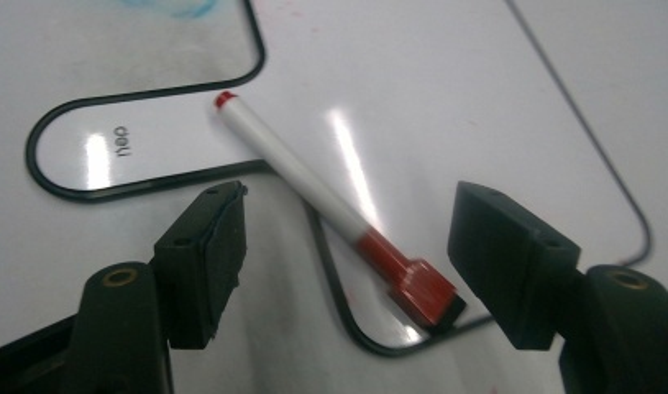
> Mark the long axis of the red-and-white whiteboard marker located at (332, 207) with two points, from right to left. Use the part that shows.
(452, 322) and (217, 97)
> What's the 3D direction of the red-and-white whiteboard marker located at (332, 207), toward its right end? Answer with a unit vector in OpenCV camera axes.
[0.72, 0.69, -0.12]
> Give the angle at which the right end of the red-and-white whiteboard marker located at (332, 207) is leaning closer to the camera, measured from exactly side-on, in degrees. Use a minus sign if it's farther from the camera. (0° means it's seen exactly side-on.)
7
